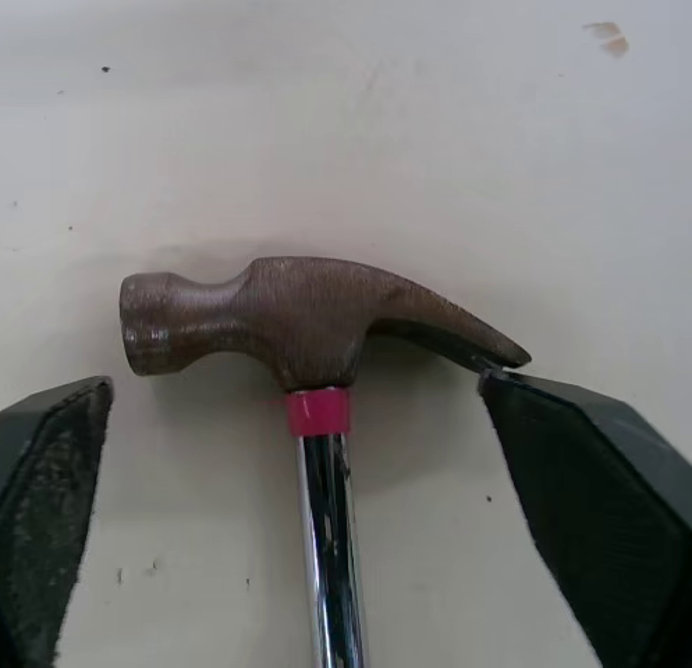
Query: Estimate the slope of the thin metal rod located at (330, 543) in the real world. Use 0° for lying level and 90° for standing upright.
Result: 5°
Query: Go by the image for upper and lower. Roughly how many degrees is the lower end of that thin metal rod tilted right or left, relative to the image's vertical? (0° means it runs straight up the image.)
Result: 4° right
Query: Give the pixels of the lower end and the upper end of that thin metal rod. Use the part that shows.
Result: (339, 667) and (322, 435)
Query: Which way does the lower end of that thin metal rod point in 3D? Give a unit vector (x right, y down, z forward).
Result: (0.08, 0.99, -0.13)
